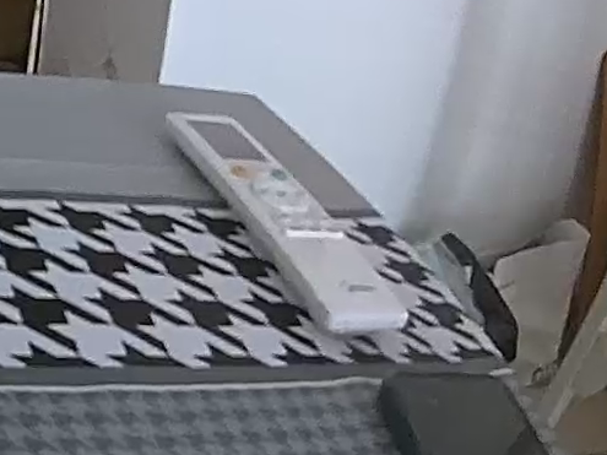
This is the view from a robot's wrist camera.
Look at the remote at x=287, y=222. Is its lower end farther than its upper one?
No.
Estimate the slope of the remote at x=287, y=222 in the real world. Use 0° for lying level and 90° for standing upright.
0 degrees.
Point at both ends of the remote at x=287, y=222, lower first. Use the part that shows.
x=386, y=346 and x=177, y=106
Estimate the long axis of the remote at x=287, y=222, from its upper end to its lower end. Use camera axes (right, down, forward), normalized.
(0.51, 0.53, -0.68)
